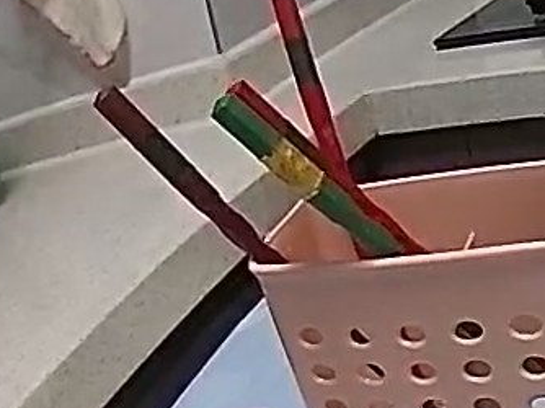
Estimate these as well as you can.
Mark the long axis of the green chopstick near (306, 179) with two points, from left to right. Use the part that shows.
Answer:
(217, 99) and (397, 259)
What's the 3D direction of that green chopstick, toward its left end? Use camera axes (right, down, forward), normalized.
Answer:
(-0.73, -0.61, -0.31)
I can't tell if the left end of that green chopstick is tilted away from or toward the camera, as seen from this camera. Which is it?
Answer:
toward
